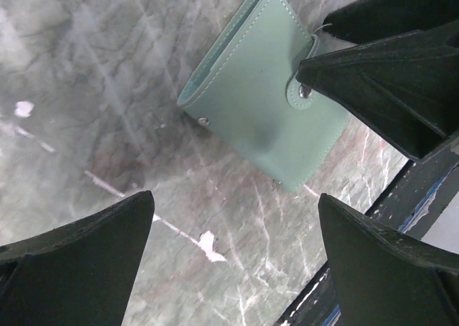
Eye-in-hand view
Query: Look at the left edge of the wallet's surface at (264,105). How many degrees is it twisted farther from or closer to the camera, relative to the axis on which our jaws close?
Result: 29° closer
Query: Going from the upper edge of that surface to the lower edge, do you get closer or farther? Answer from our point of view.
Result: farther
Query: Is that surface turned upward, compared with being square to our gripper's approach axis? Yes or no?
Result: yes
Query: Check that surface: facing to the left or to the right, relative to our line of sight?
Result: right
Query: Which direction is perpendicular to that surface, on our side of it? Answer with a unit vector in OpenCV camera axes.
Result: [0.43, 0.32, -0.84]
